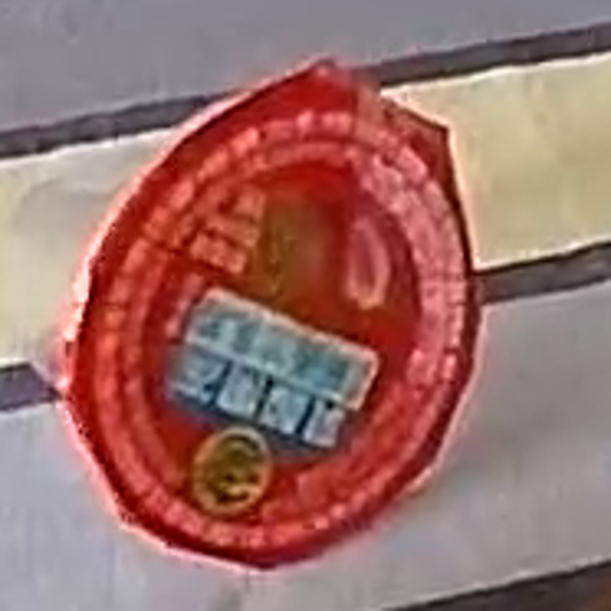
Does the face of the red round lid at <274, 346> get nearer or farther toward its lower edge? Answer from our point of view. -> farther
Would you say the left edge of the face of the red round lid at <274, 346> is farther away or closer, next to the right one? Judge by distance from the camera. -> closer
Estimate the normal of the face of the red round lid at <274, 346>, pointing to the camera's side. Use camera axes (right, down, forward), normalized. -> (0.53, 0.25, -0.81)
